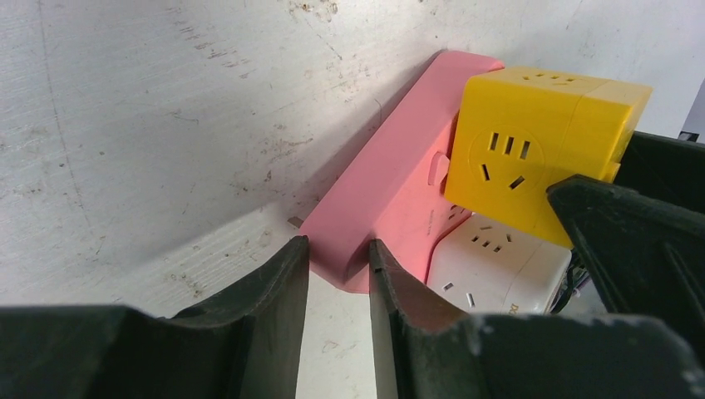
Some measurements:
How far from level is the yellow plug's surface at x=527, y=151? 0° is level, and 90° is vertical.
80 degrees

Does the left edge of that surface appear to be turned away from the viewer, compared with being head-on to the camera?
yes

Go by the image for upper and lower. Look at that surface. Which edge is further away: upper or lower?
lower

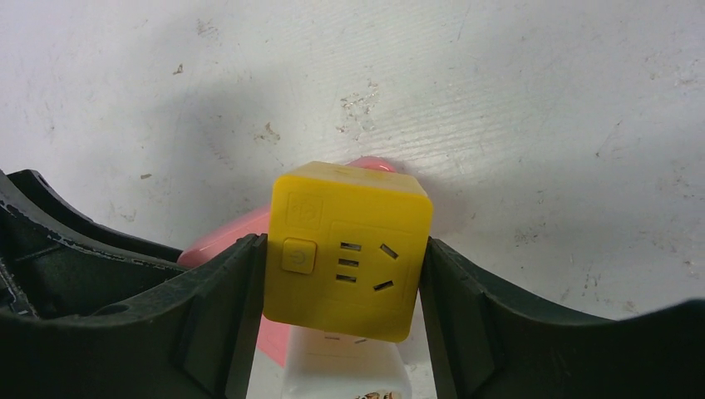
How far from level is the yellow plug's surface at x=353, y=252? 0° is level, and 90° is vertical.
16 degrees

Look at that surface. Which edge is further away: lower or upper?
lower

